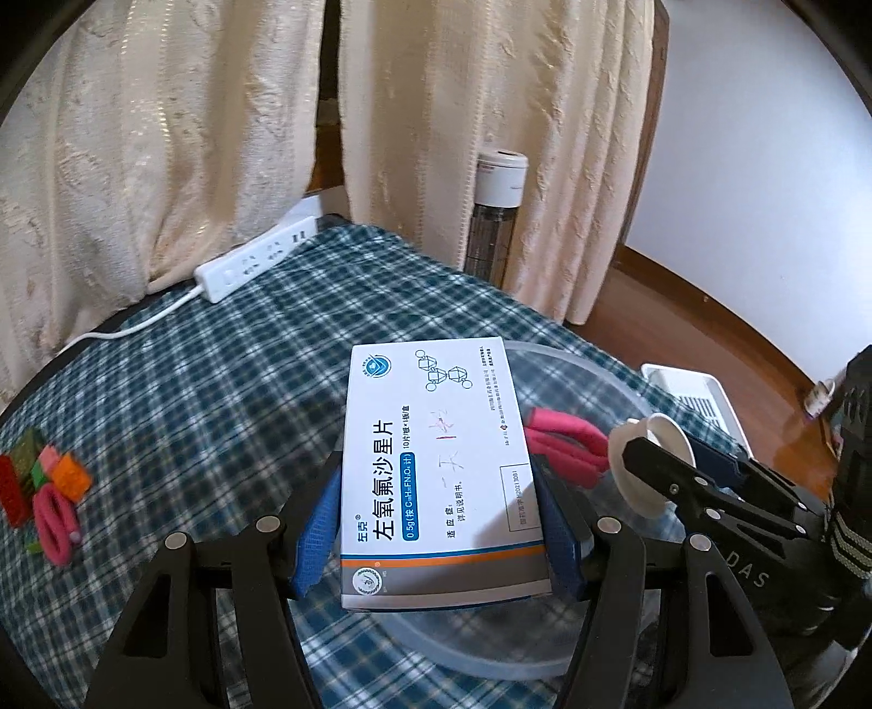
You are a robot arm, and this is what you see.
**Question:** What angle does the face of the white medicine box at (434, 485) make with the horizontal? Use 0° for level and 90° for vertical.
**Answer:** 7°.

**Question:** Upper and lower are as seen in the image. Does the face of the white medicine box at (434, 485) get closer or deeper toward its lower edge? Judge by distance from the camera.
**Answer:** Closer.

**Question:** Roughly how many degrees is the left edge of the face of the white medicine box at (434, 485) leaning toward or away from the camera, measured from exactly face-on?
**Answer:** 0°.

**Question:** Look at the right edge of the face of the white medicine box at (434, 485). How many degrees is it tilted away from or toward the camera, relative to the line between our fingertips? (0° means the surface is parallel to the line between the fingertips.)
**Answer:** 1° toward the camera.

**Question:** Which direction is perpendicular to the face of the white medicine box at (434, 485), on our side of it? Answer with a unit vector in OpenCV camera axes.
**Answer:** (0.00, -0.64, -0.77)

